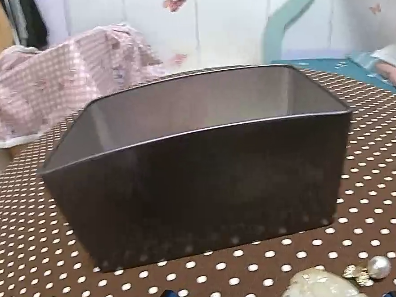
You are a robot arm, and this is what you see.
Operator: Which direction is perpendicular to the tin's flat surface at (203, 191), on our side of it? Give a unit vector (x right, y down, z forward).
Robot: x=0.04, y=0.47, z=-0.88
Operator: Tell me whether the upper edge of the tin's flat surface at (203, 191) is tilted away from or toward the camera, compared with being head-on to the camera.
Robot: toward
